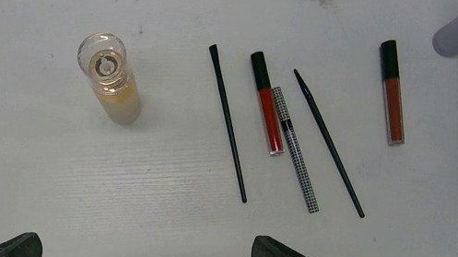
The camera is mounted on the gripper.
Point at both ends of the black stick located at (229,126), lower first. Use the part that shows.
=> (245,203) and (212,45)
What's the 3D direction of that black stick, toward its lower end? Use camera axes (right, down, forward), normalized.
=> [0.21, 0.95, -0.22]
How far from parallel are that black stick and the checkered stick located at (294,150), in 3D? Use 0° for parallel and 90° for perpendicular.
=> 5 degrees
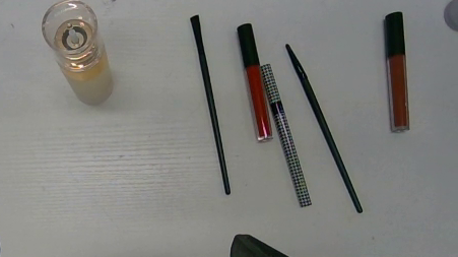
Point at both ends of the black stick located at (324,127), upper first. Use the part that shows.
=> (288,43) and (360,213)
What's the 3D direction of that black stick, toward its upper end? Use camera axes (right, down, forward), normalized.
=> [-0.39, -0.91, 0.12]
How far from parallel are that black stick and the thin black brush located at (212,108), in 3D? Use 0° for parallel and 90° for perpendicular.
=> 11 degrees
